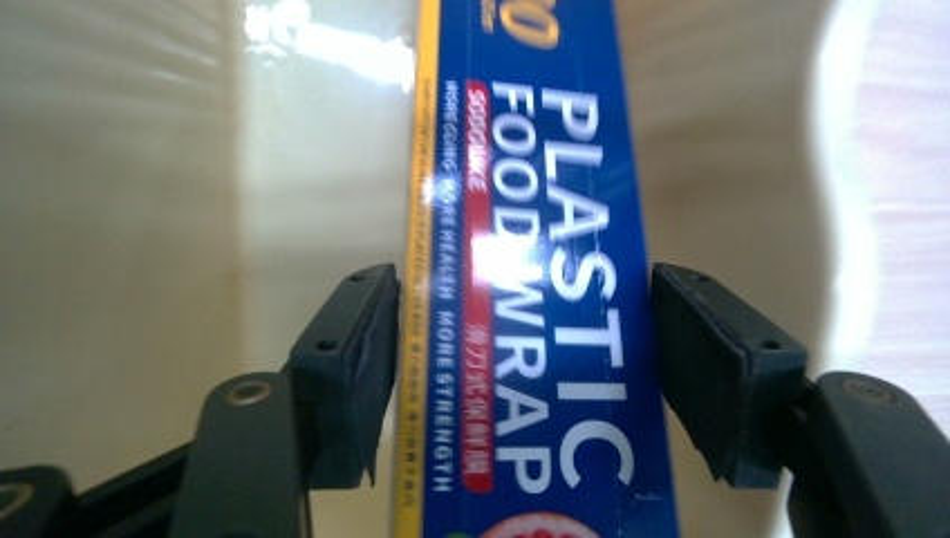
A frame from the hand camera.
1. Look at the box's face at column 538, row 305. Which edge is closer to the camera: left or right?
left
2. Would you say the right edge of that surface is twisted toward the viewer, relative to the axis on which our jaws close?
no
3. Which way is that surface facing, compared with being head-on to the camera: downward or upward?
up
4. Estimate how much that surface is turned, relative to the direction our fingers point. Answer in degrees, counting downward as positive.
-35
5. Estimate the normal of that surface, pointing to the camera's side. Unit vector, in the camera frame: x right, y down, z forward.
(0.16, -0.29, -0.94)
